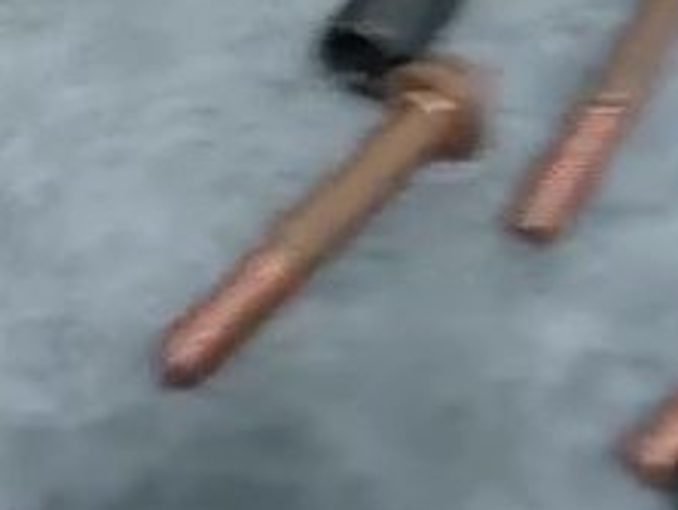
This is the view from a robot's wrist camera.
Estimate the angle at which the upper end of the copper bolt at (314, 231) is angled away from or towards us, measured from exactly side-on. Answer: Away by 26°.
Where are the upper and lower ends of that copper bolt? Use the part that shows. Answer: (474, 71) and (164, 381)
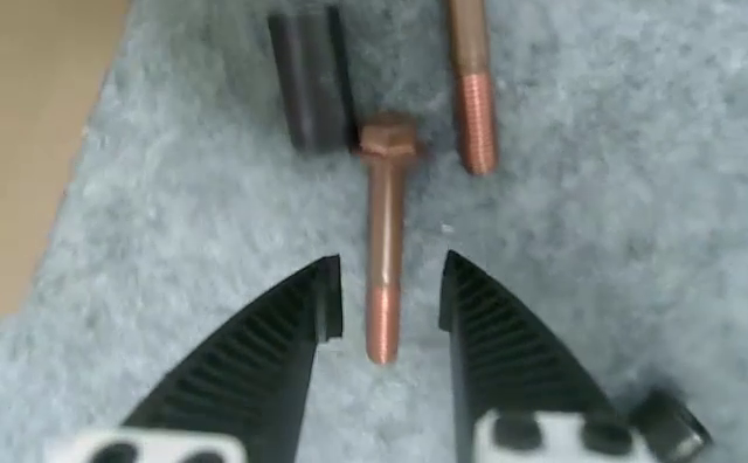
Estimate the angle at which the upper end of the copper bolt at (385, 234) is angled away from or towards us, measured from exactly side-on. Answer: Towards by 30°.
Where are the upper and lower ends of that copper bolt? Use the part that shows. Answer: (388, 112) and (382, 363)
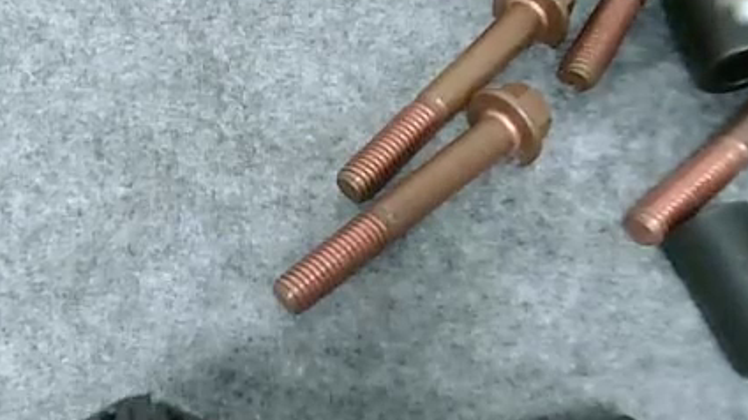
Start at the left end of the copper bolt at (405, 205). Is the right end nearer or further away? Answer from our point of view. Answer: Further away.
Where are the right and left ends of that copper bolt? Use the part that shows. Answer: (543, 97) and (281, 302)
